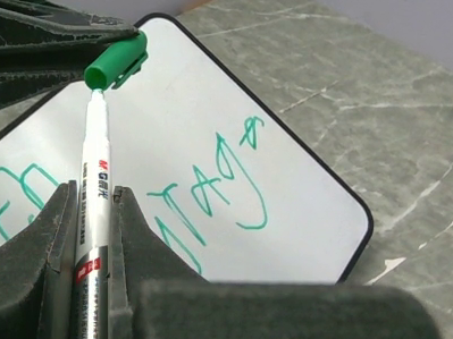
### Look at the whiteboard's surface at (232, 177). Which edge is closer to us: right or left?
left

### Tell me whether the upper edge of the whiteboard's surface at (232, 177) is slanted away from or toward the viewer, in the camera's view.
away

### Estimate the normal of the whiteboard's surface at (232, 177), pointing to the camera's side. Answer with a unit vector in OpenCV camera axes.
(0.47, -0.31, -0.83)

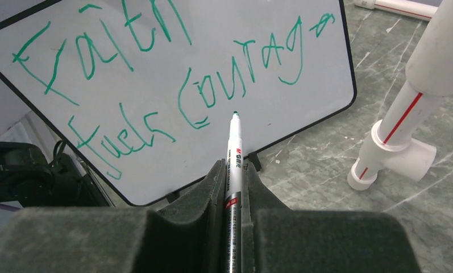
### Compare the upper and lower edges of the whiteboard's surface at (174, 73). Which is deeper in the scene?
lower

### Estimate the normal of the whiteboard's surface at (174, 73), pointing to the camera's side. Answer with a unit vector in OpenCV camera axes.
(0.20, 0.44, -0.87)

